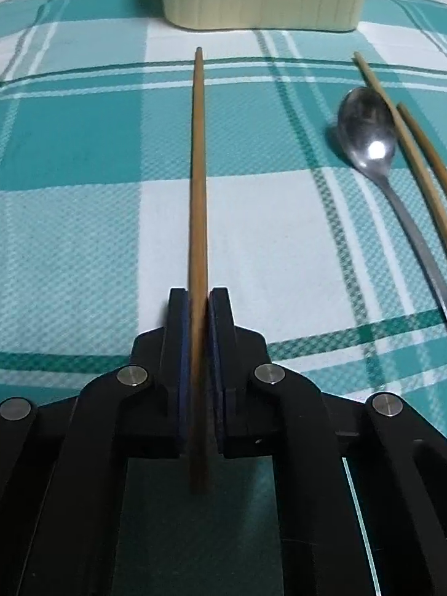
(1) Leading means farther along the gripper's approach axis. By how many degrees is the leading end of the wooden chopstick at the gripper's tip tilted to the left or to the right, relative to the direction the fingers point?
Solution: To the right by 1 degree.
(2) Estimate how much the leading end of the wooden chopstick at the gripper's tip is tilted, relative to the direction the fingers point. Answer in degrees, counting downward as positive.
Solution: -35
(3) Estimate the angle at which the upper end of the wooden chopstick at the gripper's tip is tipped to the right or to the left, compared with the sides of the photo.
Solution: 0 degrees.
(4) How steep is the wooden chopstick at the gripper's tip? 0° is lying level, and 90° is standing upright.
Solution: 2 degrees.
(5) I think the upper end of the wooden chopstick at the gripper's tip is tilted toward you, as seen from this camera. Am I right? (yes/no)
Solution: No.
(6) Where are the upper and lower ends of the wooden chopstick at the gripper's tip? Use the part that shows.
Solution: <198, 47> and <197, 492>
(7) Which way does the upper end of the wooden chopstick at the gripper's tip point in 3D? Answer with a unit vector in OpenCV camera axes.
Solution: (-0.03, -0.91, 0.42)
